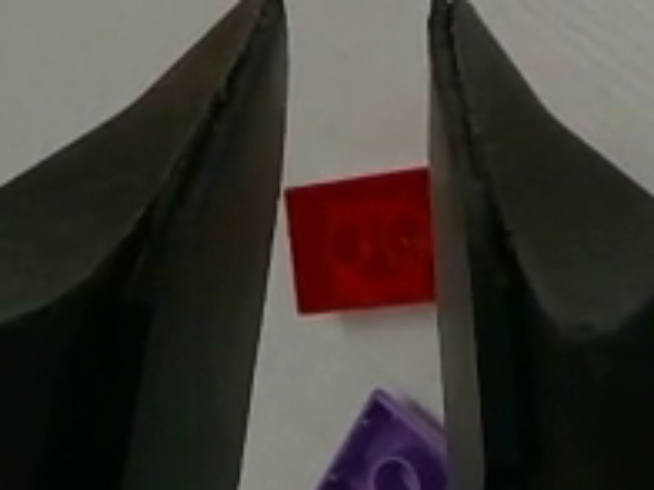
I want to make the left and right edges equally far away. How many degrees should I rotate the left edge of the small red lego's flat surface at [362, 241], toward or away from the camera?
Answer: turn it toward the camera by 26°
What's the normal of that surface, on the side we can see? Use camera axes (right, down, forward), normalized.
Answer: x=-0.46, y=0.06, z=-0.89
